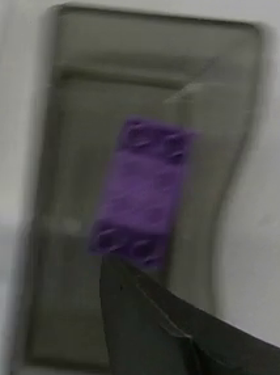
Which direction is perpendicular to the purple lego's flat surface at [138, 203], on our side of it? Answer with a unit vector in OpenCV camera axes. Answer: x=0.11, y=-0.04, z=-0.99
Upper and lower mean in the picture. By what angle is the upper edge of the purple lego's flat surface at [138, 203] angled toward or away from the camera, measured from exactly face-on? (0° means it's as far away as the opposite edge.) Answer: 0°
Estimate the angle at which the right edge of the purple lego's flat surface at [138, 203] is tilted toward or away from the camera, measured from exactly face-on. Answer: 6° away
